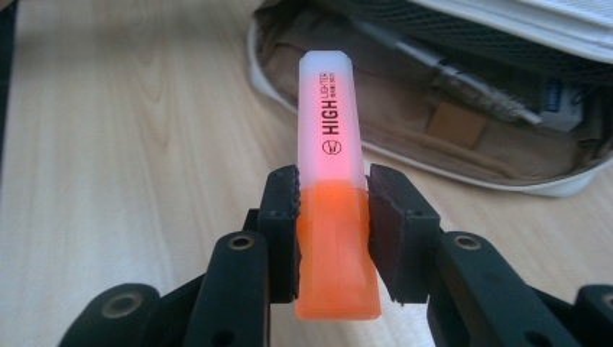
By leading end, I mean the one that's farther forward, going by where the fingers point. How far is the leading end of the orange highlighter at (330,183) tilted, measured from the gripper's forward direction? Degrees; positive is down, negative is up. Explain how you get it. Ends: upper (321,50); lower (340,319)
Axis, lower to upper (right, down, forward): (-0.02, -0.86, 0.51)
Fingers: (-0.01, -0.31, 0.95)
Result: -41
